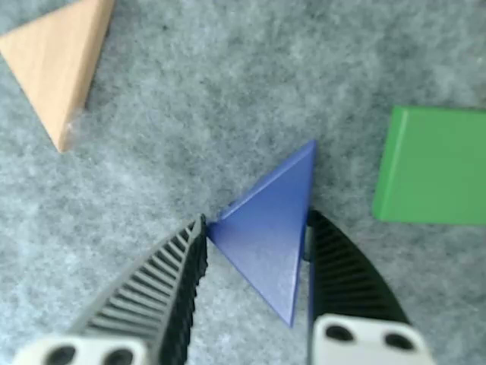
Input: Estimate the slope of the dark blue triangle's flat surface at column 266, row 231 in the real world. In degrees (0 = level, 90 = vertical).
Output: 10°
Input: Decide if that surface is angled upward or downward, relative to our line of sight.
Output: down
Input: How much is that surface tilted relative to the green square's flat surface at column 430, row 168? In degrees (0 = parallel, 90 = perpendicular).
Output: 9°
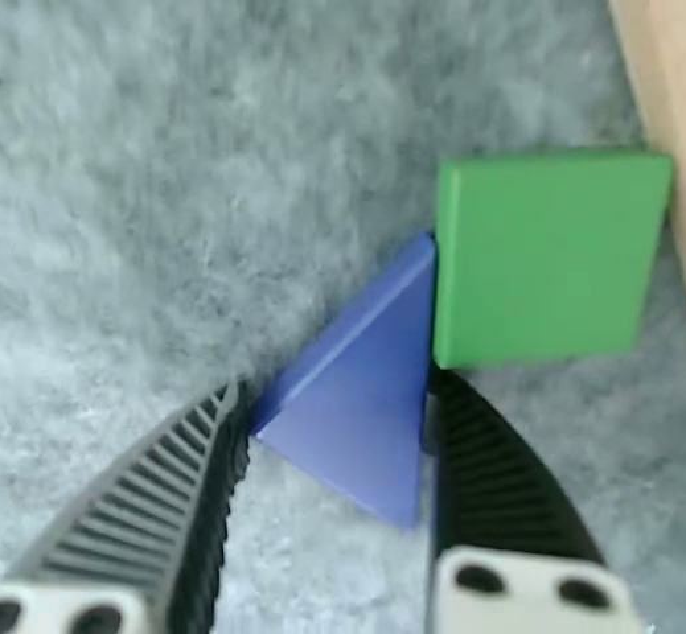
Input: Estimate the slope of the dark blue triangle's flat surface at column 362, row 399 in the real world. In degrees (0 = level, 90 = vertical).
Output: 5°
